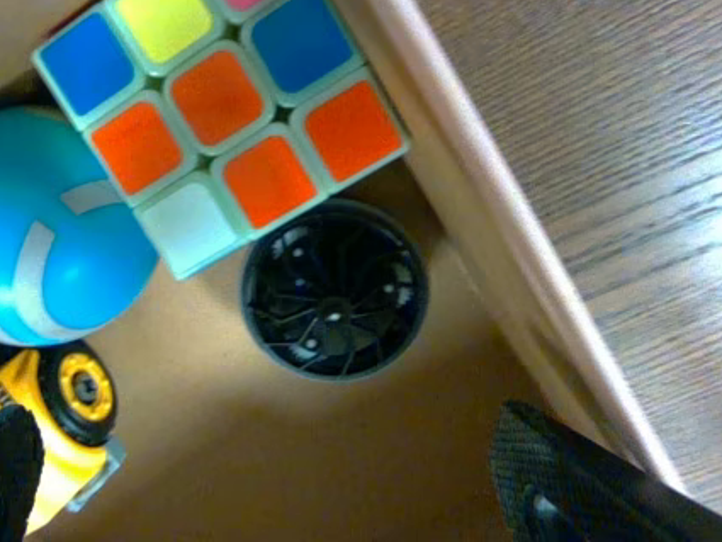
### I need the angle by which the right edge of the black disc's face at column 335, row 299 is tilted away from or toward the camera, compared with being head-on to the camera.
1 degree away

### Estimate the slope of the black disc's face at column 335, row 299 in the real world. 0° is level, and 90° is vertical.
2 degrees

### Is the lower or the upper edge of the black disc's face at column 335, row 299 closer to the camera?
upper

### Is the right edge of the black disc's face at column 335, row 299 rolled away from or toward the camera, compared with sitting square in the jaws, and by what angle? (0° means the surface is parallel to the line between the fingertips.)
5 degrees toward

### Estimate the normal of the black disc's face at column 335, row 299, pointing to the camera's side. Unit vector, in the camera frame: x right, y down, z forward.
[0.07, 0.26, -0.96]

